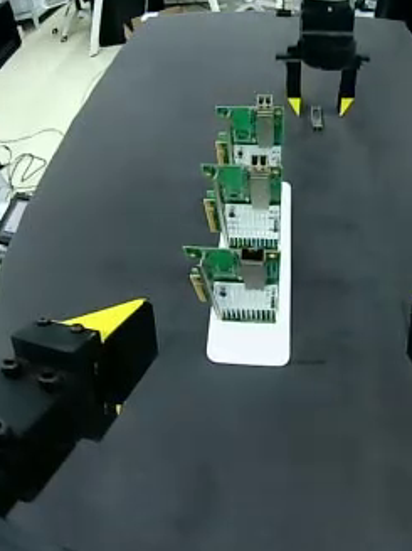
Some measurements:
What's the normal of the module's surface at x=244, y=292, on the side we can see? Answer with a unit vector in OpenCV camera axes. x=-0.14, y=0.89, z=-0.43
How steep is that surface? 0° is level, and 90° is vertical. 89°
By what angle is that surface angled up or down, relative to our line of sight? down by 66°
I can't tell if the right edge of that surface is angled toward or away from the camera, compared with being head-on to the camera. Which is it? toward the camera
